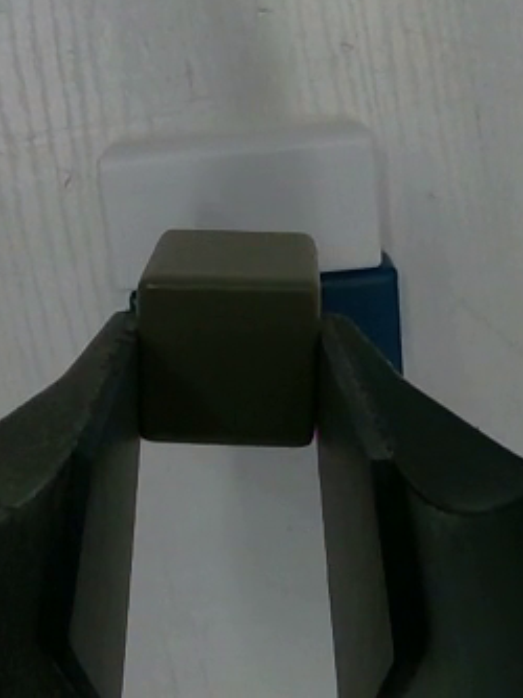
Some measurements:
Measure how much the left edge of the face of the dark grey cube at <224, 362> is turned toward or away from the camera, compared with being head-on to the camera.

7° away

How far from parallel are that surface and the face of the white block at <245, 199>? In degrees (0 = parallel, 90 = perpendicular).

7°

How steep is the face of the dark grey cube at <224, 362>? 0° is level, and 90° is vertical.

7°

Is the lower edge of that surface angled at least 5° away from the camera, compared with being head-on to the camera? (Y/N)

Y

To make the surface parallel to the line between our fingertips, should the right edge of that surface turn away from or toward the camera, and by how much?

turn it 6° away from the camera

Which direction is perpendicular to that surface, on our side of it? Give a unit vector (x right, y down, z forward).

[-0.08, 0.36, -0.93]

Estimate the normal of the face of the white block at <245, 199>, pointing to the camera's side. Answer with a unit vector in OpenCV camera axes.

[0.04, 0.38, -0.92]

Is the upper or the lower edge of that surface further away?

lower

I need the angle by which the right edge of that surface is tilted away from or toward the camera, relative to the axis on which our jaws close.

1° away

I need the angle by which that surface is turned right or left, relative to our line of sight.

1° right

